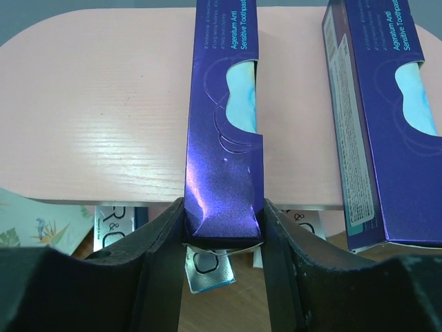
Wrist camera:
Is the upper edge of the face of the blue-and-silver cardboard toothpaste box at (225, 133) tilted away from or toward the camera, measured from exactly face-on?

away

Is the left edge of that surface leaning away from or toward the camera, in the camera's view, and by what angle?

0°

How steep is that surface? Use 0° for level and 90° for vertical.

2°

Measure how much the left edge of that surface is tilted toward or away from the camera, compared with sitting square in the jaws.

0°

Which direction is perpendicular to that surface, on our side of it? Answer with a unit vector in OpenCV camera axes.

x=-0.02, y=-0.36, z=-0.93

